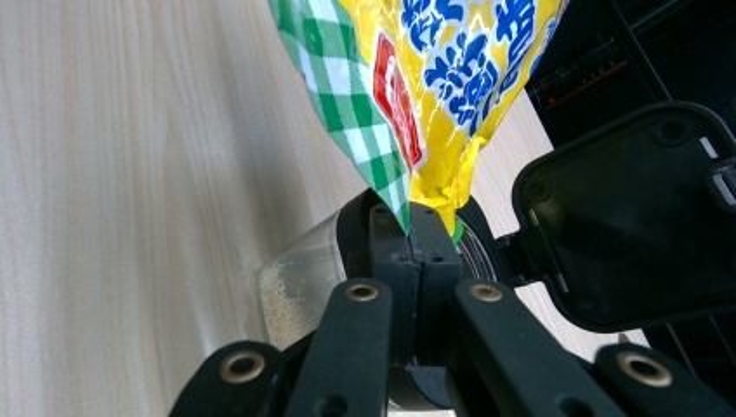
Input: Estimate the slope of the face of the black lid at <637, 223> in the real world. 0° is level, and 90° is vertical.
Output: 84 deg
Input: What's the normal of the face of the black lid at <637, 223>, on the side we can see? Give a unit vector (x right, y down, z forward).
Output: [-0.66, -0.02, -0.75]
